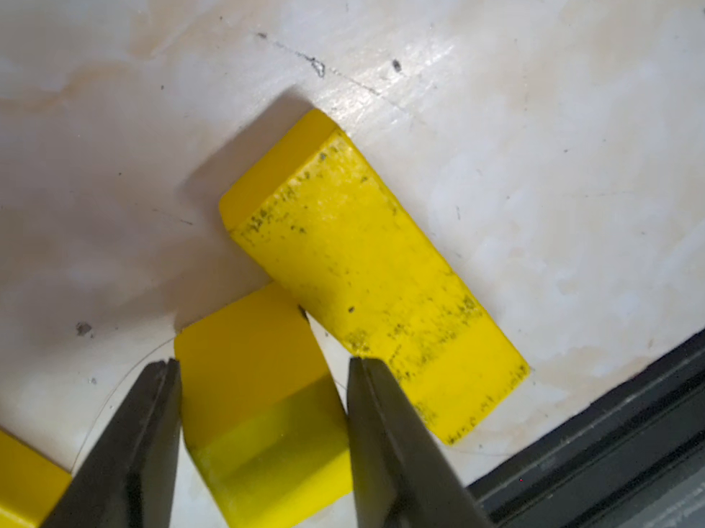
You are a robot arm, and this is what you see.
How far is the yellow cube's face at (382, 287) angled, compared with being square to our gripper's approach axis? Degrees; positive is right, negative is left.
15
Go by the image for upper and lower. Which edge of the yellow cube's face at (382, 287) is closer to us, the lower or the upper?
the upper edge
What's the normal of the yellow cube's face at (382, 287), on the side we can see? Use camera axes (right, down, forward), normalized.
x=0.41, y=0.51, z=-0.76
